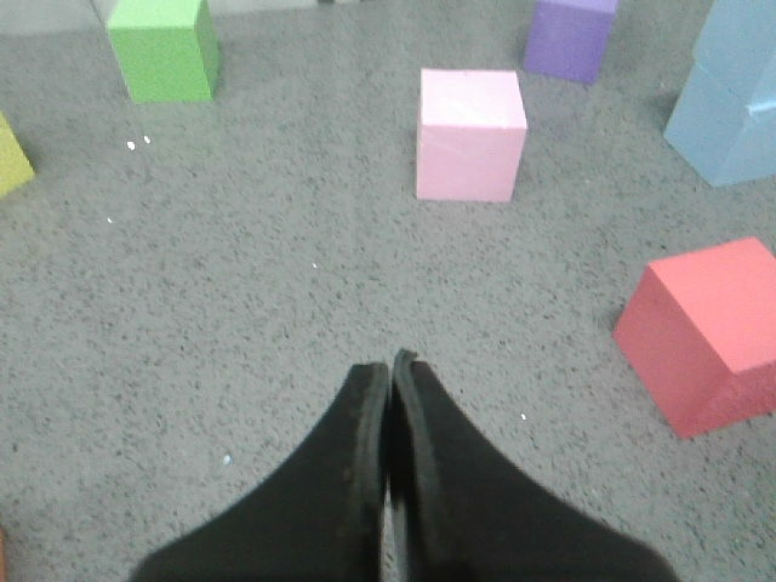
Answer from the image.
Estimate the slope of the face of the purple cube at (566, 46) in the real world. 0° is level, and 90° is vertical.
89 degrees
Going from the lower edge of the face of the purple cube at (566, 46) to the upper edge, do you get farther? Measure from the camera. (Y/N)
N
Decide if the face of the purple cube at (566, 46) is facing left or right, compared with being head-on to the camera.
left
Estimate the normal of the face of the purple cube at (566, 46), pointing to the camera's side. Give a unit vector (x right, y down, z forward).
(-0.38, 0.73, -0.57)
